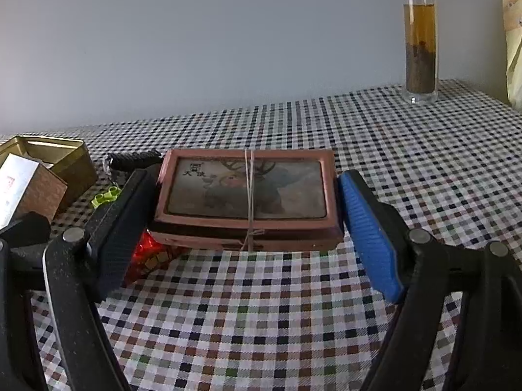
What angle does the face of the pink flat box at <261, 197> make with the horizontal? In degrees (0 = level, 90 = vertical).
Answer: 23°.
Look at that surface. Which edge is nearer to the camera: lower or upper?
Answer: The lower edge.
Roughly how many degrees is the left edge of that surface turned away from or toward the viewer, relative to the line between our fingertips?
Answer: 1° away from the viewer.
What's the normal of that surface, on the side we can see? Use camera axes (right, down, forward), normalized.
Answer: [0.02, -0.53, -0.85]
